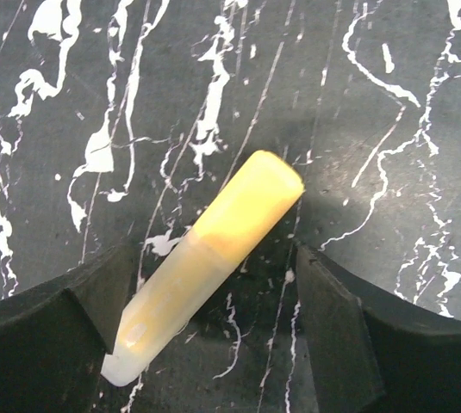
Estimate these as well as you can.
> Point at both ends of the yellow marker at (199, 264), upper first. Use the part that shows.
(283, 161) and (106, 378)
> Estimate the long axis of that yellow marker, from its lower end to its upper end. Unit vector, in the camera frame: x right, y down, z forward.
[0.62, -0.76, -0.20]
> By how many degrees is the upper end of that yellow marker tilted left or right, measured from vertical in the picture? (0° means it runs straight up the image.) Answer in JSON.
{"direction": "right", "degrees": 39}
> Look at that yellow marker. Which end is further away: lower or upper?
Lower.
